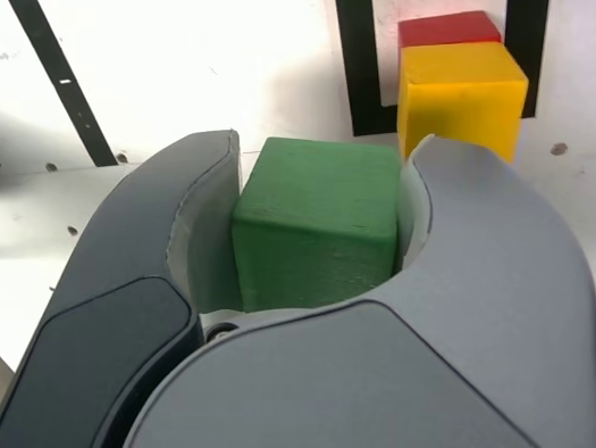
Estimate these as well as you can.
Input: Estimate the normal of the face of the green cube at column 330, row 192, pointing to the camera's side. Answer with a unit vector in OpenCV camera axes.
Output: (0.00, -0.71, -0.70)
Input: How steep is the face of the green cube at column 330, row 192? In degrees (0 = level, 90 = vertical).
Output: 88°
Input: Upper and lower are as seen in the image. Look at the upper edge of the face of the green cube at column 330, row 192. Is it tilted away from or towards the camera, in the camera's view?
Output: away from the camera
